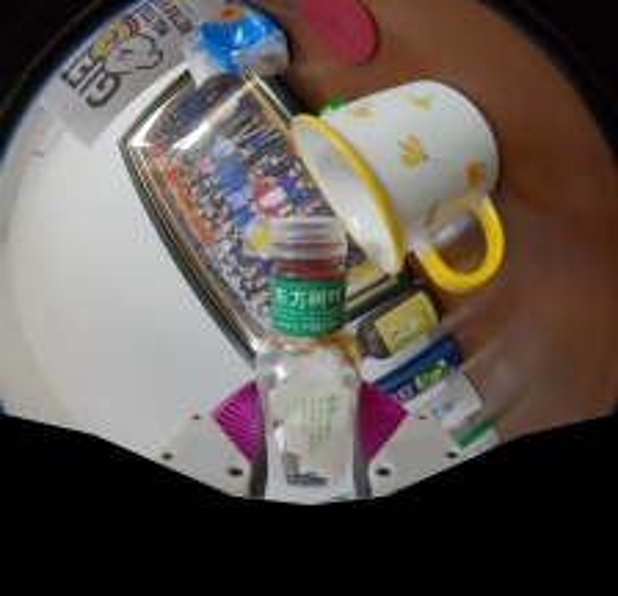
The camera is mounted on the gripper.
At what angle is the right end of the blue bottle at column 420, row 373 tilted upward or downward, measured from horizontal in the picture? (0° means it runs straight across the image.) 33° upward.
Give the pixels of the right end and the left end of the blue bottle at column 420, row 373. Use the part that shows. column 456, row 347 and column 382, row 396
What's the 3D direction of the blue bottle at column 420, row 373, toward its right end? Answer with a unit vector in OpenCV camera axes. (0.84, -0.52, -0.13)
